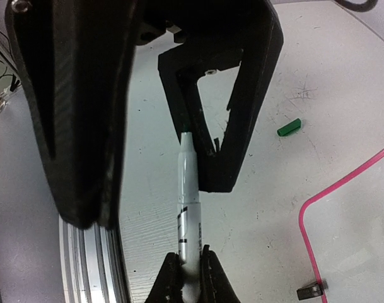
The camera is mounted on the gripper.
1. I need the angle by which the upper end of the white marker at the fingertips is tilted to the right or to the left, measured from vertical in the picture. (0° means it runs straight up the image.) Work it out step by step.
Ends: upper (188, 132); lower (191, 302)
Result: Left by 1°.
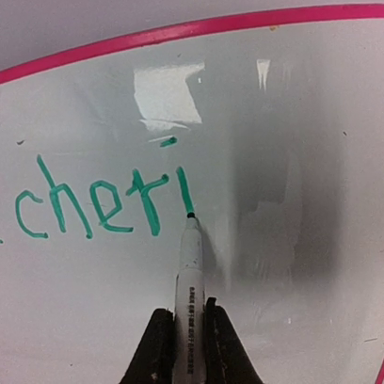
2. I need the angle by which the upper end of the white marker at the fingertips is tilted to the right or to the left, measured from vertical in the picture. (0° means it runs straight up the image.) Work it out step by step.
Ends: upper (192, 214); lower (188, 383)
Result: Right by 1°.
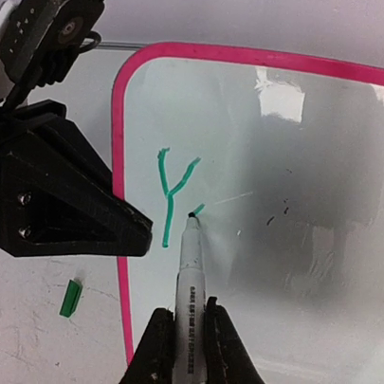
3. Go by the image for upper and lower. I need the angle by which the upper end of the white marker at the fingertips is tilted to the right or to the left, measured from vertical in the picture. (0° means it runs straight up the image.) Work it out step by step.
Ends: upper (192, 213); lower (187, 383)
Result: Right by 2°.
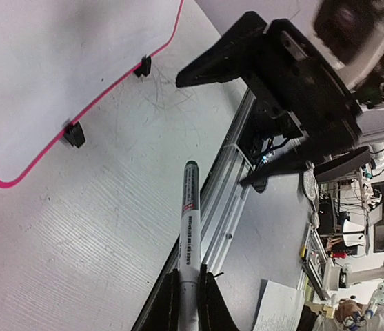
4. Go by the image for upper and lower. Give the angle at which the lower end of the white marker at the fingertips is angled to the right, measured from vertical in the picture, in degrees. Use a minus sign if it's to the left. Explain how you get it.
Ends: lower (187, 330); upper (193, 161)
Result: -2
